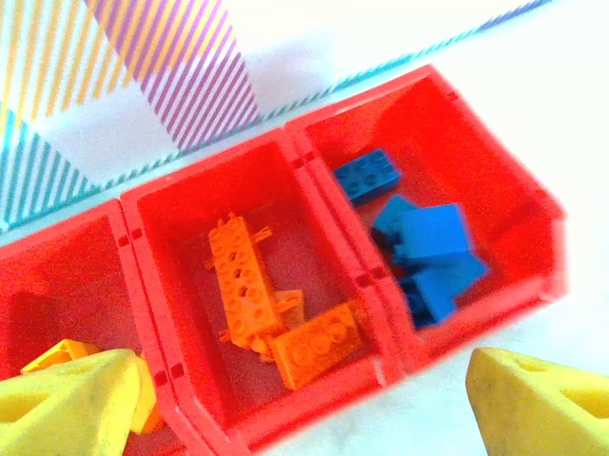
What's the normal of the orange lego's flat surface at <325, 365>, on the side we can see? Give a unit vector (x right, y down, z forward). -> (0.36, -0.41, -0.84)
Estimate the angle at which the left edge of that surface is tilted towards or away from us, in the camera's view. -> 24° towards
